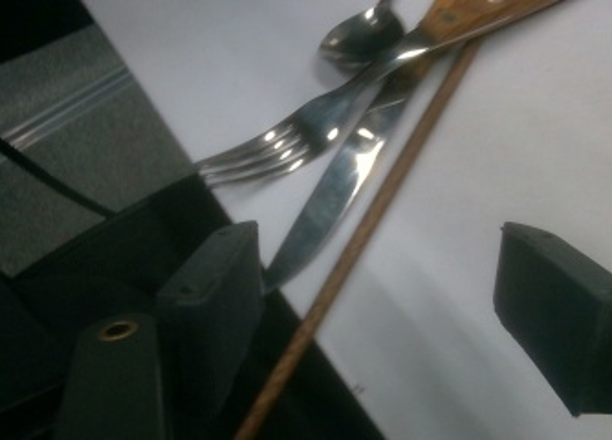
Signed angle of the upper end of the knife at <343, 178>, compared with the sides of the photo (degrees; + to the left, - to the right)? -32
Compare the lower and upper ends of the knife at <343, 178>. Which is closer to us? The lower end.
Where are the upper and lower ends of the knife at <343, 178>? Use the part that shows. <420, 52> and <270, 296>
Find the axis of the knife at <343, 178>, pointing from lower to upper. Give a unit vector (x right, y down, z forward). (0.51, -0.82, 0.27)
